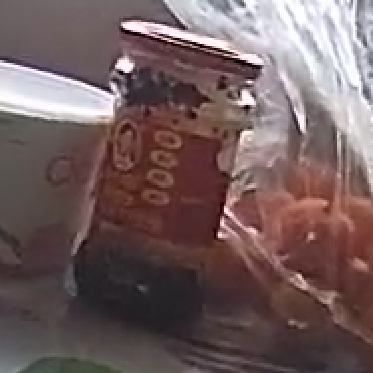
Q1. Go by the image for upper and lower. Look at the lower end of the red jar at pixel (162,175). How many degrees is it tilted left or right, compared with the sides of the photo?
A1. 12 degrees left

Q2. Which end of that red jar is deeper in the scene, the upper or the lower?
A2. lower

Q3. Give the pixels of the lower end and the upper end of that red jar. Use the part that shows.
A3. (130,321) and (190,29)

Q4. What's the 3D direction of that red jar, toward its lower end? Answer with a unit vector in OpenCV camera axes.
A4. [-0.24, 0.95, 0.21]

